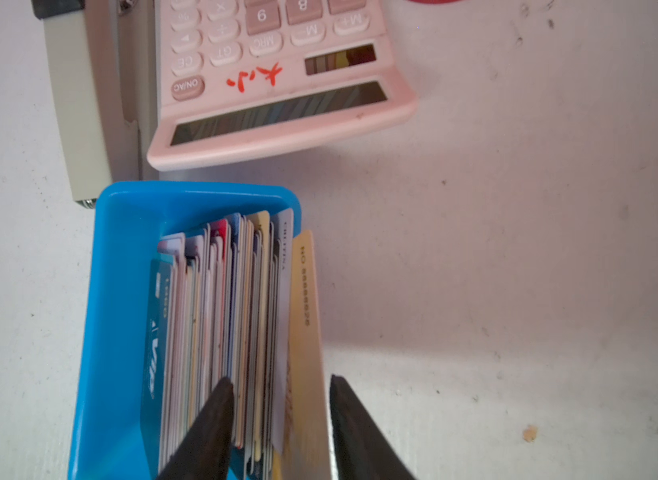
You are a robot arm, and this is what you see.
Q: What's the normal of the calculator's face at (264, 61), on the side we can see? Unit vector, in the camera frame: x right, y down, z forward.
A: (0.03, -0.21, -0.98)
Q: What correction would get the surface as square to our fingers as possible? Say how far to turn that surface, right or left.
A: turn it right by 12°
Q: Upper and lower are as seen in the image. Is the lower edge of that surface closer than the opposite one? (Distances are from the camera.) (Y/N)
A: Y
